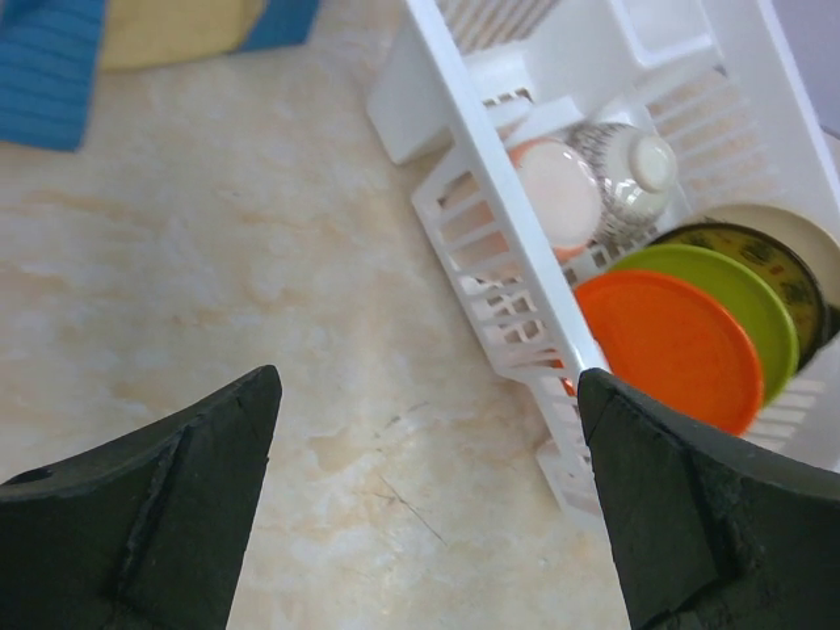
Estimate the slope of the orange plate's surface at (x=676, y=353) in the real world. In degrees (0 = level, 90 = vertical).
77°
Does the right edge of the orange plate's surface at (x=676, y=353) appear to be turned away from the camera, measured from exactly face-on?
No
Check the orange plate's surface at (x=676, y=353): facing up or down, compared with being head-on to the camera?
Down
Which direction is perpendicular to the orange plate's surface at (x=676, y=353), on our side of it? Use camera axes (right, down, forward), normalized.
(-0.70, 0.37, -0.61)
